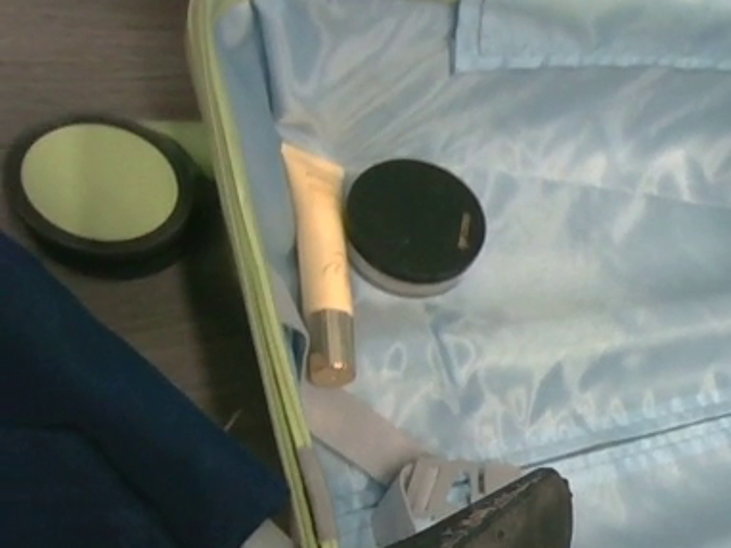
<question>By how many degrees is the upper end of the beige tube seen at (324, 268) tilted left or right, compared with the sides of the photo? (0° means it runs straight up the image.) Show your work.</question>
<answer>Ends: upper (313, 145); lower (334, 386)
Result: left by 5 deg</answer>
